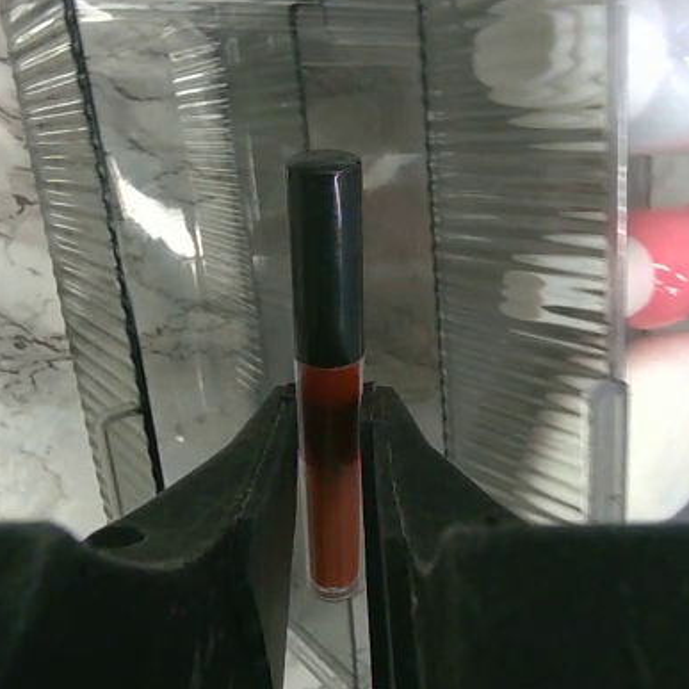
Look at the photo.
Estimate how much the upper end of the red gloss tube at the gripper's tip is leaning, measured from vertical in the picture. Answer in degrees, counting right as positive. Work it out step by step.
Ends: upper 324,152; lower 333,599
Result: -1

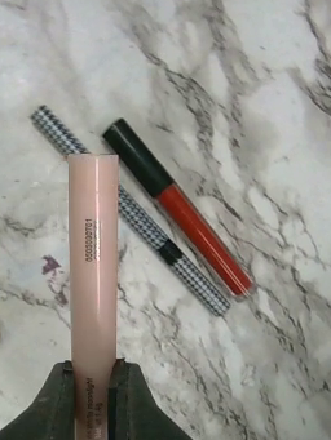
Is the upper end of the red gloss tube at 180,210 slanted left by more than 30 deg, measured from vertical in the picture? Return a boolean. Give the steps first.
Ends: upper 112,124; lower 246,293
Result: True

